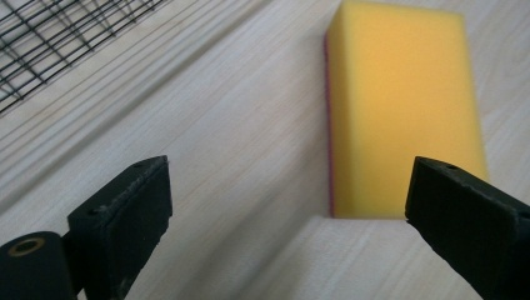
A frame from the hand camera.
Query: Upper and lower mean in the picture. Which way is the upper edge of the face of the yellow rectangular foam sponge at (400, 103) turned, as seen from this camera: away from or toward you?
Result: away
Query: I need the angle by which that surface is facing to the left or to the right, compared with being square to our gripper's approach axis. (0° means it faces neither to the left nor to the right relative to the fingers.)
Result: 10 degrees right
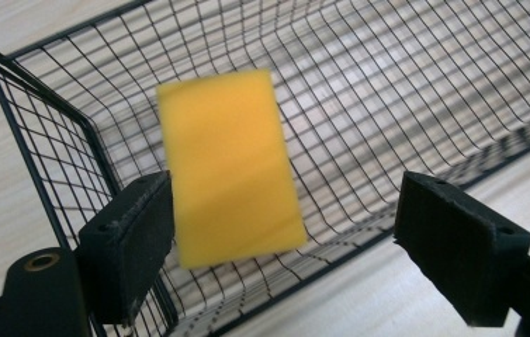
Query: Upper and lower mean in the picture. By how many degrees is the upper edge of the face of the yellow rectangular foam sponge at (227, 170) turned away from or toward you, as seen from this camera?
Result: 12 degrees away
